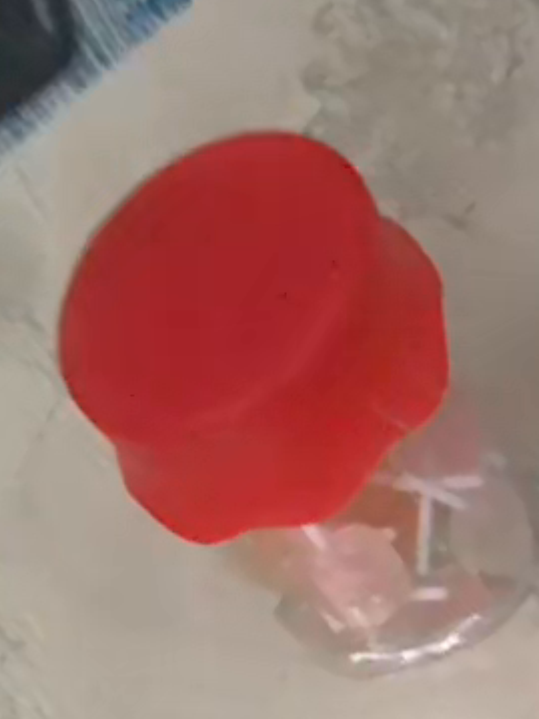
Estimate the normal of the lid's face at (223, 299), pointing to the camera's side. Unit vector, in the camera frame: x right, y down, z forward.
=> x=-0.43, y=-0.54, z=-0.72
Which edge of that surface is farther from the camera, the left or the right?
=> Left.
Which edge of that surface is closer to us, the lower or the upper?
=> Lower.
